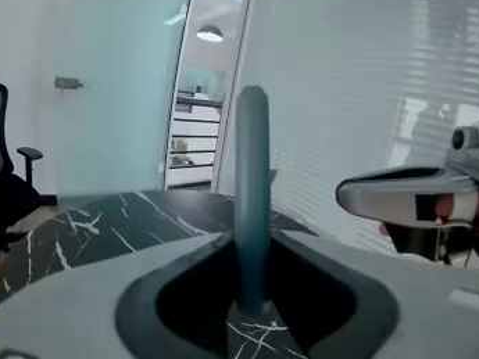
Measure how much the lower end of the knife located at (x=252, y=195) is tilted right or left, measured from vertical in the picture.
0°
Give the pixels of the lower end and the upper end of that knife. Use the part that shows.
(x=252, y=315) and (x=252, y=86)
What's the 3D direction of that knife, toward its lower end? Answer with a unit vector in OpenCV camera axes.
[-0.01, 1.00, 0.04]
